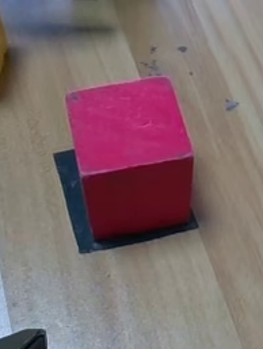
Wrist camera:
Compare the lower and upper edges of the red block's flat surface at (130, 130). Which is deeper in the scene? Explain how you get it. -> Normal (right, down, forward): x=-0.07, y=-0.65, z=-0.76
Result: The upper edge.
